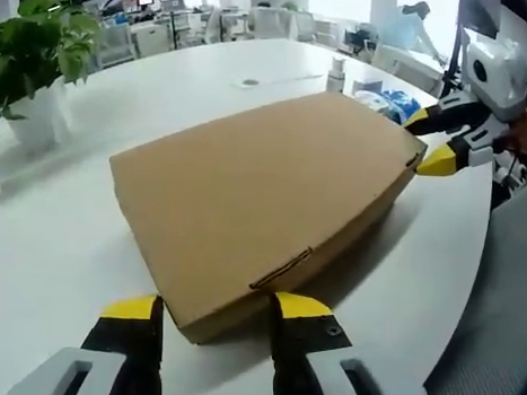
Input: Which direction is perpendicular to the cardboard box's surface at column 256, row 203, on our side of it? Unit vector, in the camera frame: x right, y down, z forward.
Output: (0.09, -0.68, -0.73)
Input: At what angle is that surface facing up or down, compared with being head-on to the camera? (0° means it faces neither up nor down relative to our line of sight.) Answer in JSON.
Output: {"direction": "up", "degrees": 42}
